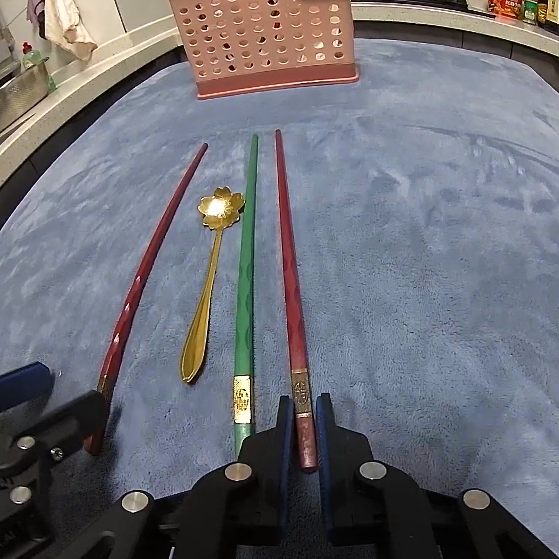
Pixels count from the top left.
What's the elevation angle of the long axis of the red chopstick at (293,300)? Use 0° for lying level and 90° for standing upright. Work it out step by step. Ends: upper (278,130); lower (310,472)
Axis, lower to upper (right, down, forward): x=-0.05, y=-0.78, z=0.63
Up: x=-0.20, y=-0.60, z=-0.78
Result: 1 deg
